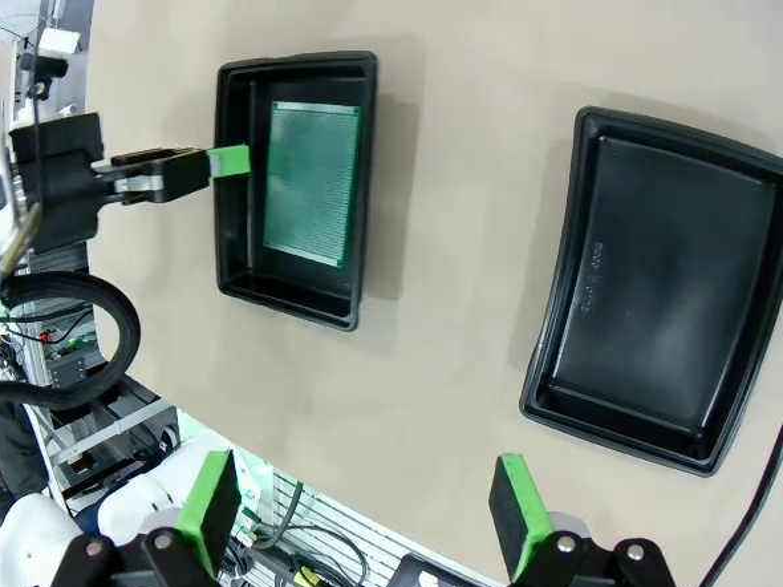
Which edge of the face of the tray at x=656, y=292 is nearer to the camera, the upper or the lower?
The upper edge.
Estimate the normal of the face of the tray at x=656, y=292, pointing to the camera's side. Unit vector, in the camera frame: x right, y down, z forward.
(-0.48, 0.23, -0.85)
